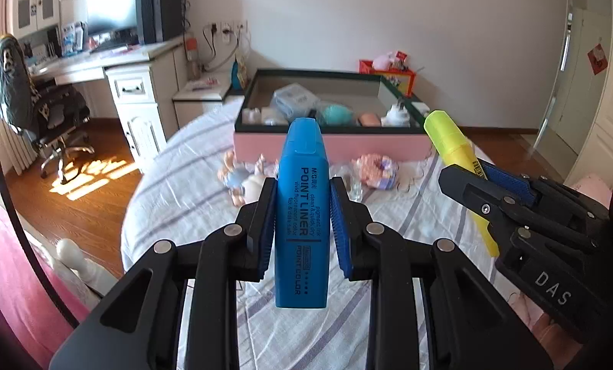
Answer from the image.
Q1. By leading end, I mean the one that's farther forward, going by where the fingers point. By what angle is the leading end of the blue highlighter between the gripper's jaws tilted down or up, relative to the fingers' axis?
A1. Up by 44 degrees.

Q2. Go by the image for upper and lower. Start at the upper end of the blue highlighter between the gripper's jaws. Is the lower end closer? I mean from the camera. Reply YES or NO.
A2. YES

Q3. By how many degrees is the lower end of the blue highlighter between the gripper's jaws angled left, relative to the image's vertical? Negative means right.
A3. 0

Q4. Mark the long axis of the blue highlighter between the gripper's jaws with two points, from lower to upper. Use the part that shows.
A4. column 302, row 308 and column 304, row 117

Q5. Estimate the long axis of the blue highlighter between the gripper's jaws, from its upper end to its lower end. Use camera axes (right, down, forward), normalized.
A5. (0.00, 0.96, -0.28)

